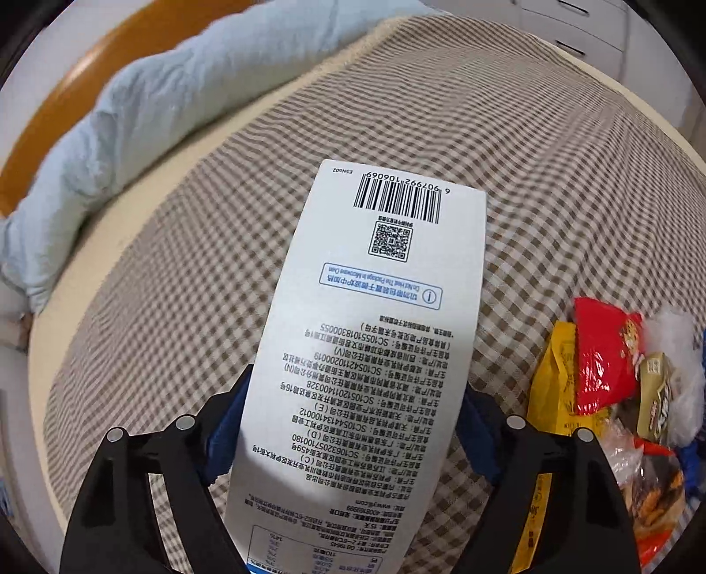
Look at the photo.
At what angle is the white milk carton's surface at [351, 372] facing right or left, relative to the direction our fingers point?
7° left
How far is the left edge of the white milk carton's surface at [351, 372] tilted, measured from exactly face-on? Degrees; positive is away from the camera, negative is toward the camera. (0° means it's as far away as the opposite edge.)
4
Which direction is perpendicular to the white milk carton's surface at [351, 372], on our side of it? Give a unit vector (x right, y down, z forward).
[-0.07, -0.32, -0.95]
